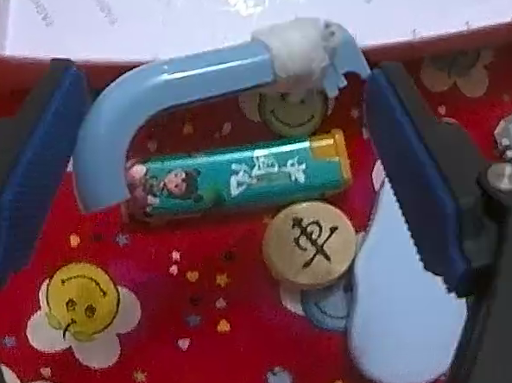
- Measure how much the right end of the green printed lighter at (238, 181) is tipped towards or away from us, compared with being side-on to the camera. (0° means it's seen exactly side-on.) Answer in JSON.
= {"direction": "away", "degrees": 3}
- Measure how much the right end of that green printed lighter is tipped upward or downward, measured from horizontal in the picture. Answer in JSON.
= {"direction": "up", "degrees": 7}
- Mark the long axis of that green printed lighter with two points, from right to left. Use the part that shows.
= (350, 163) and (126, 192)
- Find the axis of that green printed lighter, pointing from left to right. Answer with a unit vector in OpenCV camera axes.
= (0.99, -0.14, 0.08)
